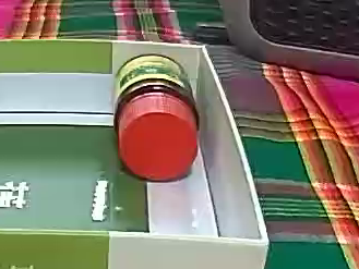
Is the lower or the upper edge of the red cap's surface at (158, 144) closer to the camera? upper
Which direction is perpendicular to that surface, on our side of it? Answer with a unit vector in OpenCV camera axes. (0.01, 0.43, -0.90)
